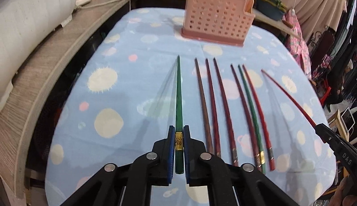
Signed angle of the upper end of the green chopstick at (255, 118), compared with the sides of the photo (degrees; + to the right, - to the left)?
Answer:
-13
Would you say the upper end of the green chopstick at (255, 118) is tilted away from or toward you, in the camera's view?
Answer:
away from me
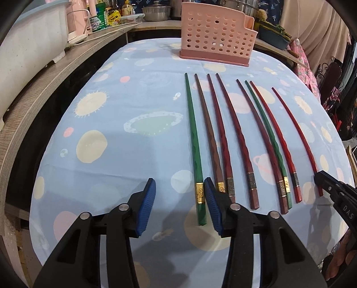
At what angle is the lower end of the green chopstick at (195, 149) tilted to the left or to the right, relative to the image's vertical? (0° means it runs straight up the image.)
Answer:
to the right by 6°
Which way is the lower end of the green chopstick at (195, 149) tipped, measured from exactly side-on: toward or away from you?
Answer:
toward me
